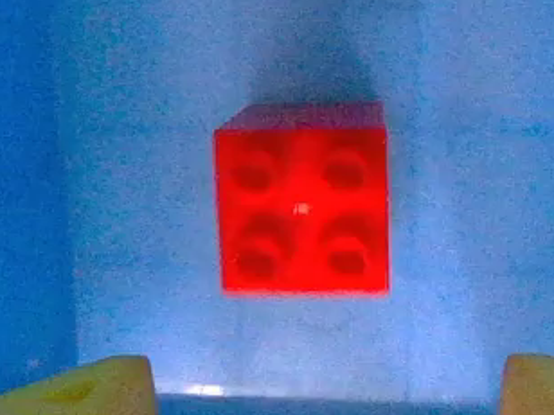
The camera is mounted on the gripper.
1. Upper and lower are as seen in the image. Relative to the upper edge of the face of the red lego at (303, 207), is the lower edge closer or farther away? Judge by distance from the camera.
farther away
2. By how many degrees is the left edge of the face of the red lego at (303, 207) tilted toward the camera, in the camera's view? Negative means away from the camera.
-4
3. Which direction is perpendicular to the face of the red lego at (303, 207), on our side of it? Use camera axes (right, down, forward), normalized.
(-0.11, 0.27, -0.96)
